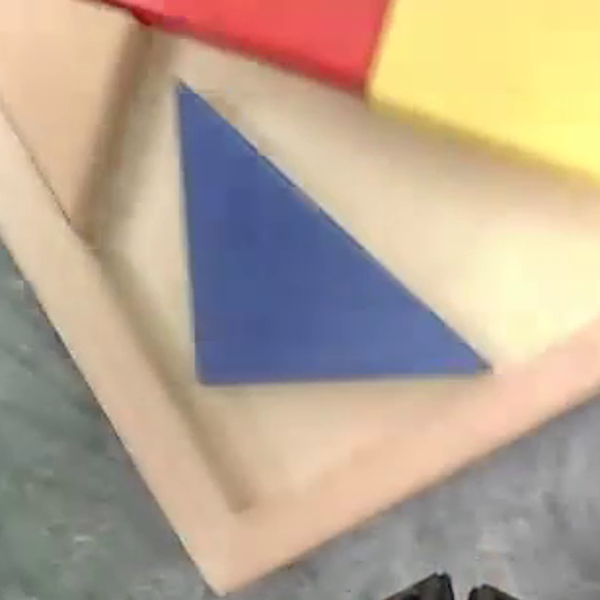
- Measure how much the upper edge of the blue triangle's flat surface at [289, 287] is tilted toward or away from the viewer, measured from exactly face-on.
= Away by 6 deg
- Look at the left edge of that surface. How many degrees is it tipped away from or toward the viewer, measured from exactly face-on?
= Away by 12 deg
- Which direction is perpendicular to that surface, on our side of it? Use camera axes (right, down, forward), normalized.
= [-0.19, -0.09, -0.98]
